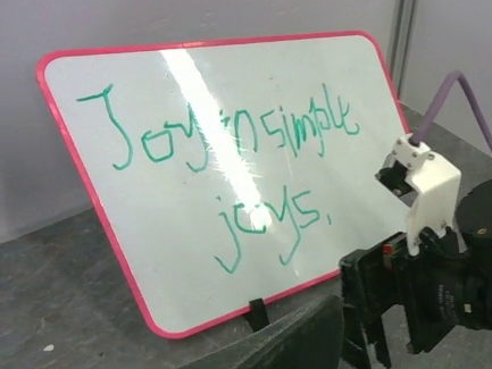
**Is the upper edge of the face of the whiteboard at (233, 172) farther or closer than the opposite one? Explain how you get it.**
Normal (right, down, forward): [0.22, -0.21, -0.95]
Result: Farther

